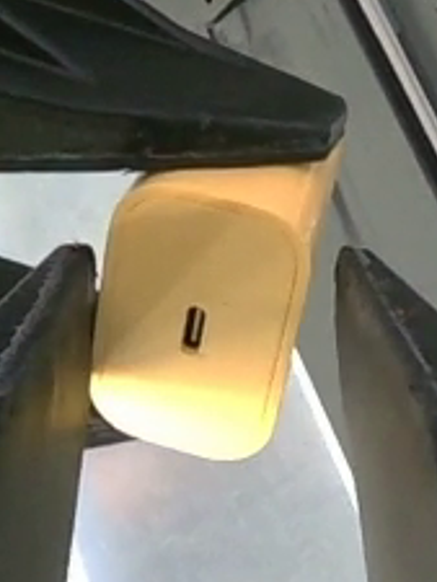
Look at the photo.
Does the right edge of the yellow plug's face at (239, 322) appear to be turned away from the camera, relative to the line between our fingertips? Nope
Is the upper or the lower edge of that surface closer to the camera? Upper
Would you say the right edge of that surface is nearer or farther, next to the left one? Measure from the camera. Nearer
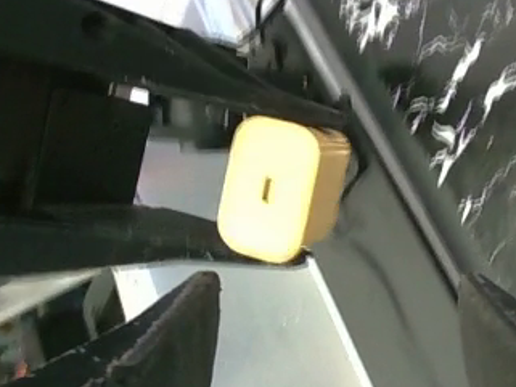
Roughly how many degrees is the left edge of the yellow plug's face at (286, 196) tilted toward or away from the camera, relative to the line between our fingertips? 12° away
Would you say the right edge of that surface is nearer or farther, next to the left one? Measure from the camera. Nearer
